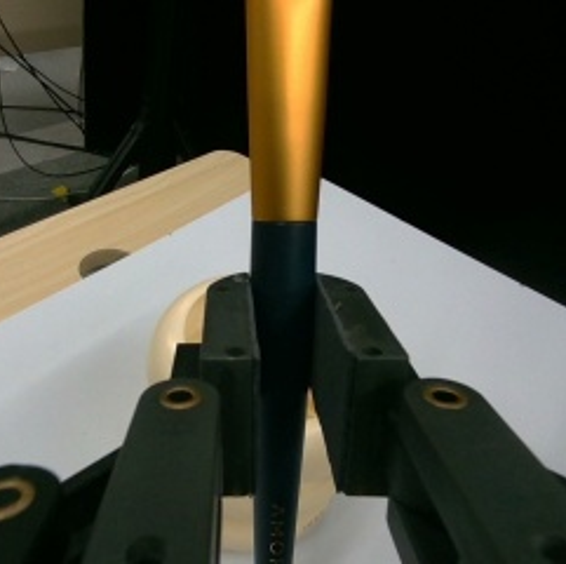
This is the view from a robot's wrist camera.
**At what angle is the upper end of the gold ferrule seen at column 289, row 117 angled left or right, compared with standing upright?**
Left by 12°

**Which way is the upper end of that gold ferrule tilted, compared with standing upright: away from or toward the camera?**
Away

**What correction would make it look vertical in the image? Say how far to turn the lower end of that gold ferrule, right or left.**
Turn it right by 2°

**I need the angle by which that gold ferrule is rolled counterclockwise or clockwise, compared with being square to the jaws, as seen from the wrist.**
Clockwise by 1°

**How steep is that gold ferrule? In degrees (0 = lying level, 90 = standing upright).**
66°

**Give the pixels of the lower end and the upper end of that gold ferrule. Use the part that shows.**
column 284, row 220 and column 294, row 1

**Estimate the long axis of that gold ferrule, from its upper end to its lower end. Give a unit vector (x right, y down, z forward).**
(-0.04, 0.95, 0.31)

